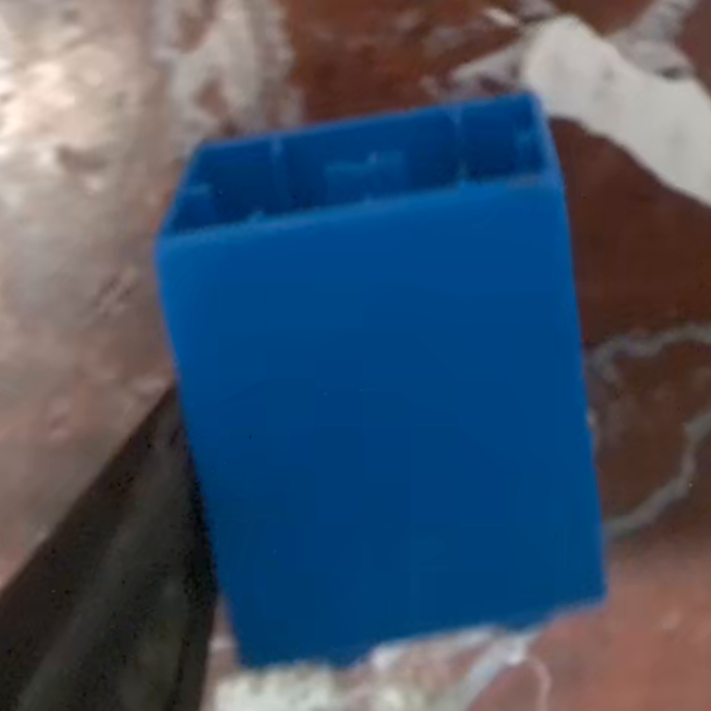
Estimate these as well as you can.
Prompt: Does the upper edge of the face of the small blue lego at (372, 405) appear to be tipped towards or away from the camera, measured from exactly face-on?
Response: Towards the camera

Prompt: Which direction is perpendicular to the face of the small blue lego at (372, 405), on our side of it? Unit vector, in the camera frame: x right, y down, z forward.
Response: (-0.03, 0.59, -0.81)

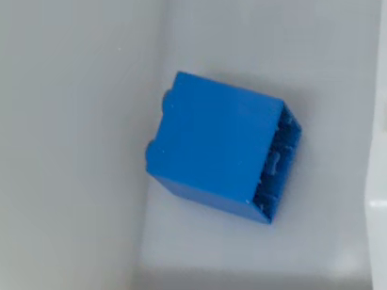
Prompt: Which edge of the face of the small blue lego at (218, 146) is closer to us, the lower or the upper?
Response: The lower edge

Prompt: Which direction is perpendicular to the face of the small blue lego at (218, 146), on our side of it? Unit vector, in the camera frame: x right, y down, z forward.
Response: (-0.46, -0.43, -0.78)

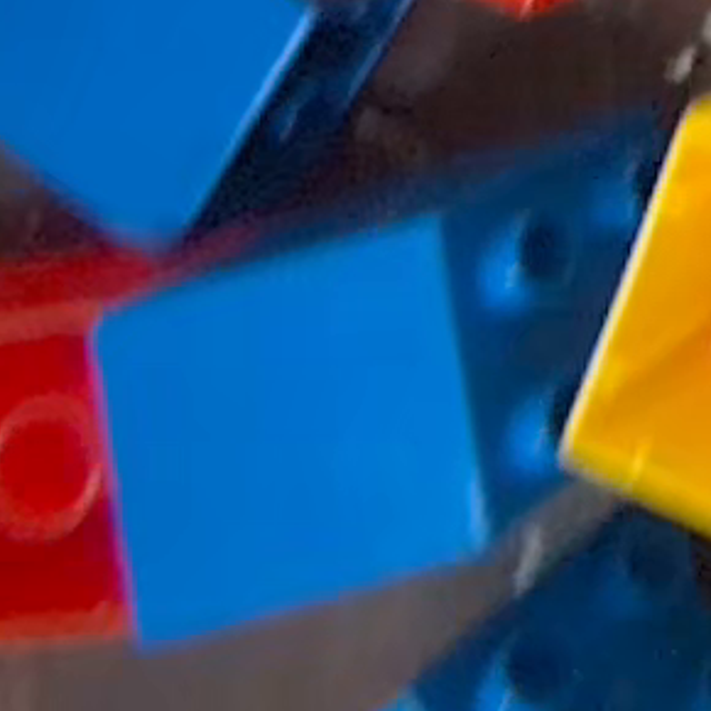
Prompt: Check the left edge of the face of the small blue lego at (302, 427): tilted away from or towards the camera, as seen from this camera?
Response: Away from the camera

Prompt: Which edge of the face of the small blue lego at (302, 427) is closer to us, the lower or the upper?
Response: The upper edge

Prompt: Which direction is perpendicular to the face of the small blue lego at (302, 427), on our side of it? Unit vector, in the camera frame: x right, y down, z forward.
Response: (-0.65, 0.34, -0.68)

